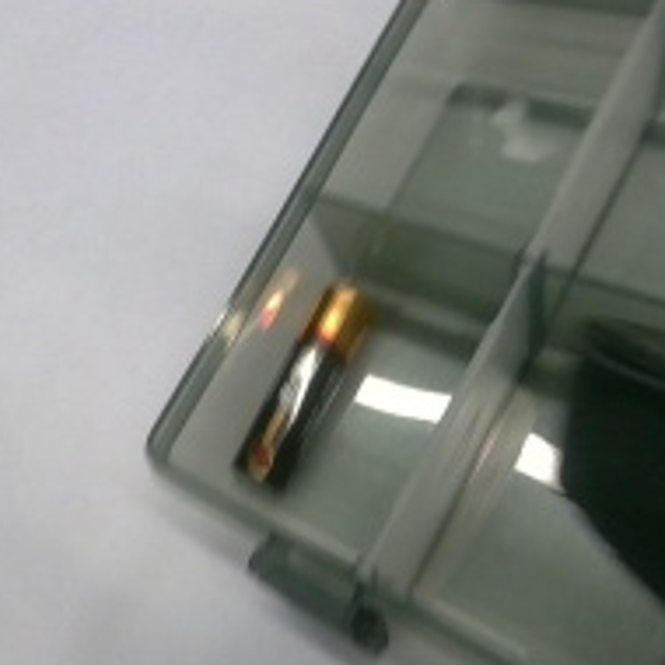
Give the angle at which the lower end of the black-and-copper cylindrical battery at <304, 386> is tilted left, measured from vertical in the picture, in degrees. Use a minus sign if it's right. 27
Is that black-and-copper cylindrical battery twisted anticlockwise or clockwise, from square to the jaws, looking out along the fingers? clockwise
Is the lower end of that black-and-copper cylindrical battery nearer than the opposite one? yes
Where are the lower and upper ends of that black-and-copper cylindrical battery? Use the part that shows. <255, 482> and <355, 288>
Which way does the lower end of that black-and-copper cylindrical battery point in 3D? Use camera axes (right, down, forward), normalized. (-0.43, 0.84, -0.33)
